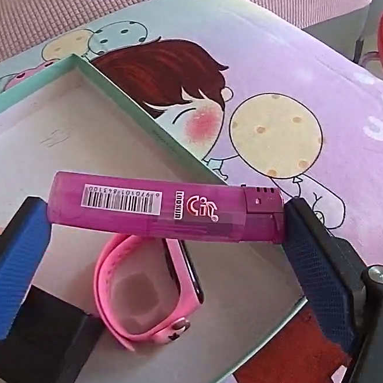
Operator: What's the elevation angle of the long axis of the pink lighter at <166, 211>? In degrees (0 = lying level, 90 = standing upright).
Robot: 9°
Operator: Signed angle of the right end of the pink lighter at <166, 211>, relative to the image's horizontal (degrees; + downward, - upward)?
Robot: 6
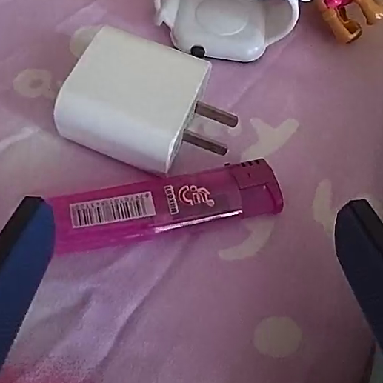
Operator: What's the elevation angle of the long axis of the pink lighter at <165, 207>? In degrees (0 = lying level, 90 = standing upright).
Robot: 0°
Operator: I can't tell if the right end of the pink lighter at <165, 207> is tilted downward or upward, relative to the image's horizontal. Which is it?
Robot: upward
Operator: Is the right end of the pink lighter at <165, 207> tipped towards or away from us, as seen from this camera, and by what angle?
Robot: 7° away from us
